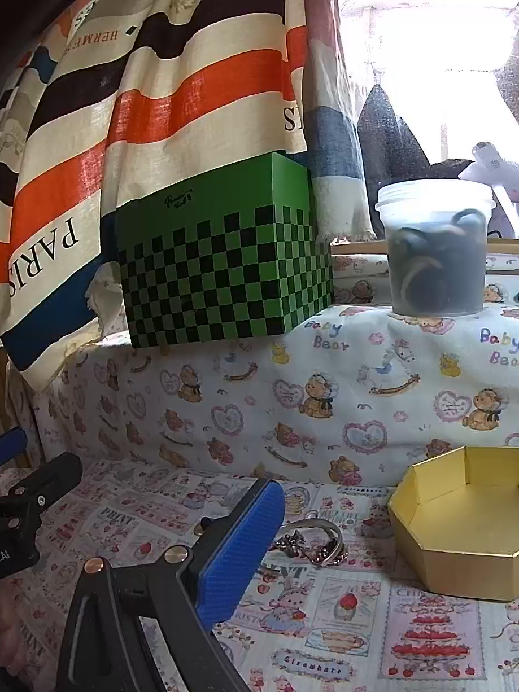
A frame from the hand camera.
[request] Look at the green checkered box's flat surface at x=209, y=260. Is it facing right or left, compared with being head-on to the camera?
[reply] Left.
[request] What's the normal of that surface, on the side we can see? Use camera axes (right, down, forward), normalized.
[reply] (-0.45, 0.29, -0.84)
